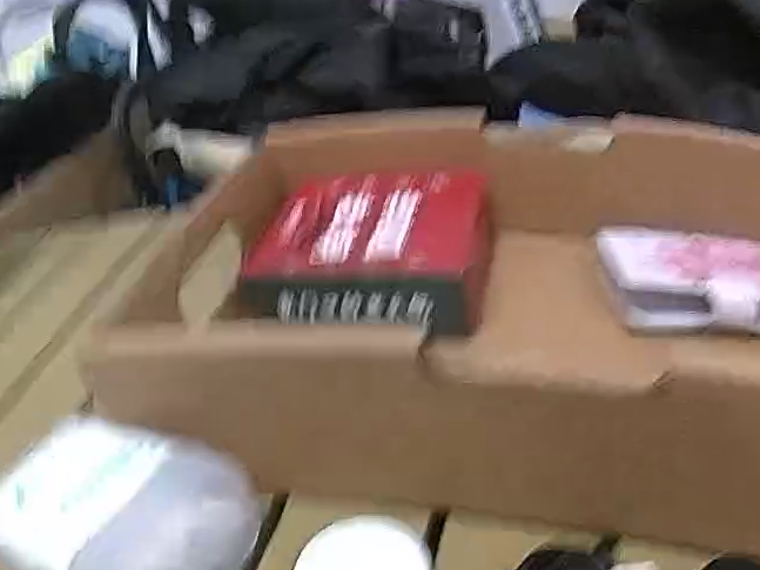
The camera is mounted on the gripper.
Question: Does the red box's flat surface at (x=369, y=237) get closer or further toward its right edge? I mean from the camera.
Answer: closer

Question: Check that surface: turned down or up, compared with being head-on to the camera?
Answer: up

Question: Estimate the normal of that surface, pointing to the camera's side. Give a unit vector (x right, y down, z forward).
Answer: [-0.17, -0.84, -0.52]

